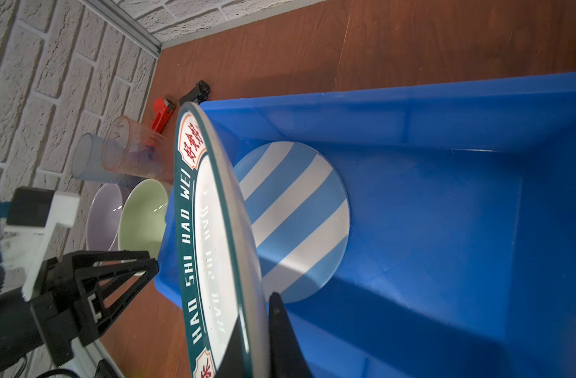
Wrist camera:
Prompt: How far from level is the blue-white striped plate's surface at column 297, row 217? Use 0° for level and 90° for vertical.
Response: 2°

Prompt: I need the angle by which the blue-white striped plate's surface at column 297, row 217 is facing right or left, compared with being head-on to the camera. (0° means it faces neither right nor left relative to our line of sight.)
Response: left by 22°

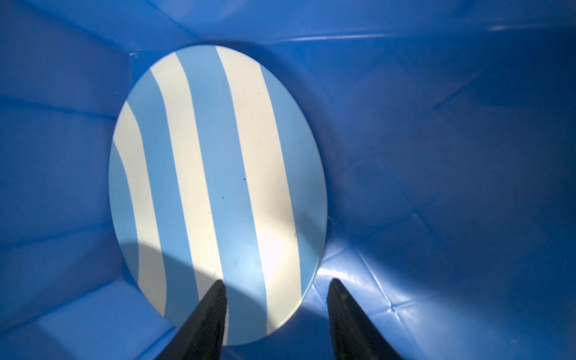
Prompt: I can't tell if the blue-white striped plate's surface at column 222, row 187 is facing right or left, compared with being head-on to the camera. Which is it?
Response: left

